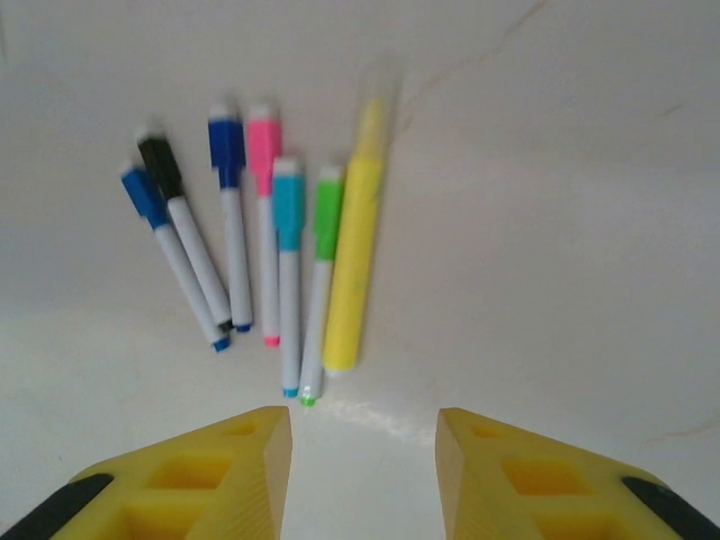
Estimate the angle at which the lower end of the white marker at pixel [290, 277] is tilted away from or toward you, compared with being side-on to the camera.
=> away from me by 12°
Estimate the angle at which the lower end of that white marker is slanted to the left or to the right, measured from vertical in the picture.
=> to the right by 1°
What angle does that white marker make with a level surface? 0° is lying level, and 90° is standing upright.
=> 2°
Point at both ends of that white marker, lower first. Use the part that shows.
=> [292, 397] and [288, 157]
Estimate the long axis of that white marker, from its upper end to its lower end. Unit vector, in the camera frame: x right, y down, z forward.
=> (-0.01, 0.98, 0.17)
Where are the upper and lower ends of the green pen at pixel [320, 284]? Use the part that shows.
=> [333, 165] and [308, 406]
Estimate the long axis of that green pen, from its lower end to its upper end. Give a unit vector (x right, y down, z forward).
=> (0.12, -0.96, -0.24)
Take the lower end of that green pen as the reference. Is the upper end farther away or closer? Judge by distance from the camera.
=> closer
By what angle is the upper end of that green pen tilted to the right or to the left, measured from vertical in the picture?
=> to the right by 6°
